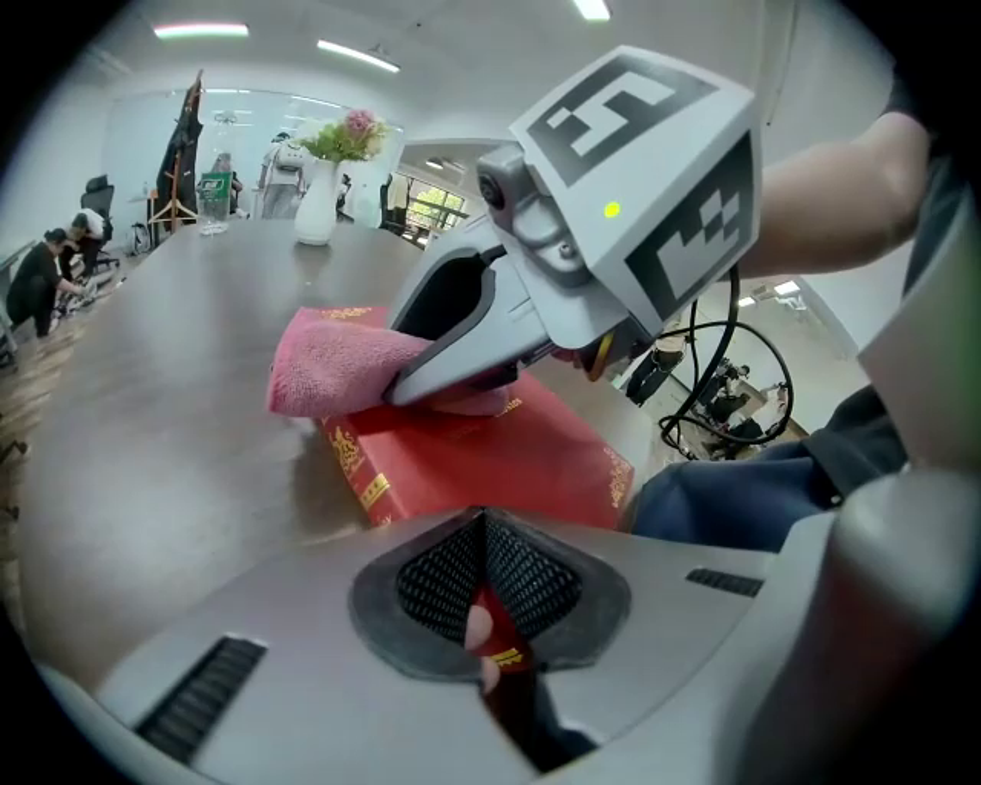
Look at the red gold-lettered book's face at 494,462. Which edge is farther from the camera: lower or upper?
upper
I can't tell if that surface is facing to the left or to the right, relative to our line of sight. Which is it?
right
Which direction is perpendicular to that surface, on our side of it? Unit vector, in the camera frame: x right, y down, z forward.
x=0.37, y=-0.73, z=-0.57
